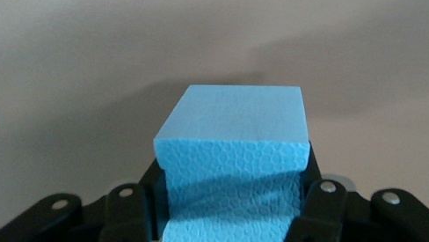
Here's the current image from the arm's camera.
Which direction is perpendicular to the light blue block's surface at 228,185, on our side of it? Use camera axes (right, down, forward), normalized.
[-0.16, 0.41, -0.90]

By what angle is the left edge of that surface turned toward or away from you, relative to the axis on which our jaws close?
3 deg away from me

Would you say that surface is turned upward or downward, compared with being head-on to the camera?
downward

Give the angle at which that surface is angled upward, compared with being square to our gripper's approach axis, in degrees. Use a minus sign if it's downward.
-3

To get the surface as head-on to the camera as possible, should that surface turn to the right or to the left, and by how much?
turn it 8 deg to the right

